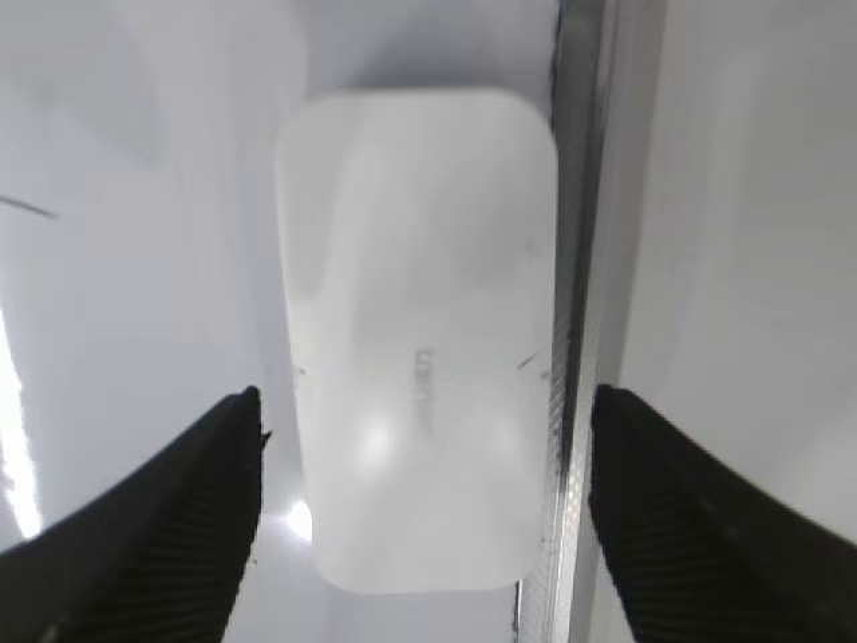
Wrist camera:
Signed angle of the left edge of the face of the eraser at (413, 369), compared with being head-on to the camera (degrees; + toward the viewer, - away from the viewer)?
-1
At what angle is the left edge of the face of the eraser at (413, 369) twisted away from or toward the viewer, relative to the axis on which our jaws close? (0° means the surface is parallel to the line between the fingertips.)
1° away.
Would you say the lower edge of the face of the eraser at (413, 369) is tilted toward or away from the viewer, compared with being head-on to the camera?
Away.
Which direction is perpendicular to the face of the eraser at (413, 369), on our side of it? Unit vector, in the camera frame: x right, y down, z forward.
[0.01, 0.39, -0.92]
